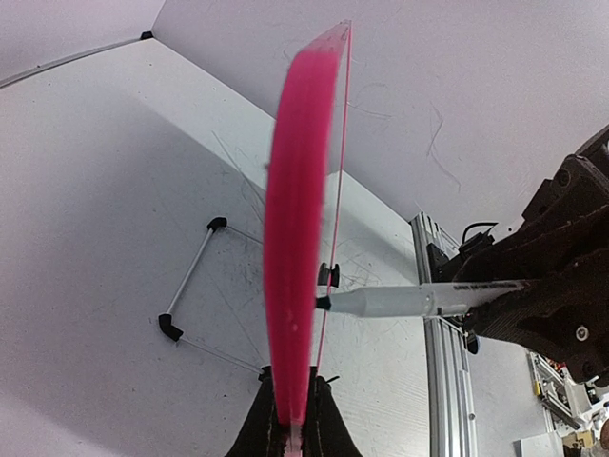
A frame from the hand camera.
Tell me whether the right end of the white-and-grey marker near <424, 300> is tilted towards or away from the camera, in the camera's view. Away from the camera.
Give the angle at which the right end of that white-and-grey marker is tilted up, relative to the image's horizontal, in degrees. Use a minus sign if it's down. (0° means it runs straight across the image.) 5
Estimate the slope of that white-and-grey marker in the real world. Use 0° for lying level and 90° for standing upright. 26 deg.
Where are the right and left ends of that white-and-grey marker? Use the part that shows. <530, 287> and <317, 306>
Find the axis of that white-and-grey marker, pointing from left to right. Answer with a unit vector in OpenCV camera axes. x=0.98, y=0.02, z=0.20
